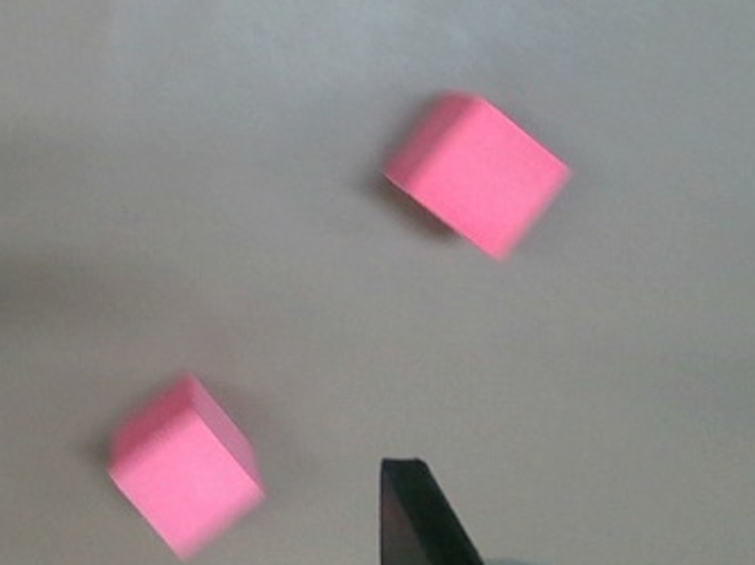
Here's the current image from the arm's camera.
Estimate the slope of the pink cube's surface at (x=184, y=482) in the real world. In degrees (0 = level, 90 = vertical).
1°.

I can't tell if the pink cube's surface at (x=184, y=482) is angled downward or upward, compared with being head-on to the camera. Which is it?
Down.

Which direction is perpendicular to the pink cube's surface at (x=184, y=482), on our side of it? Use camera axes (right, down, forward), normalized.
x=0.22, y=0.25, z=-0.94

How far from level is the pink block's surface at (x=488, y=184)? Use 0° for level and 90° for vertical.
1°.

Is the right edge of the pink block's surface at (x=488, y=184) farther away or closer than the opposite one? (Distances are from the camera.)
Farther away.

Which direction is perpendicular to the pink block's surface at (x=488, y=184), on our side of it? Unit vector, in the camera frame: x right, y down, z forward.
x=0.21, y=0.27, z=-0.94

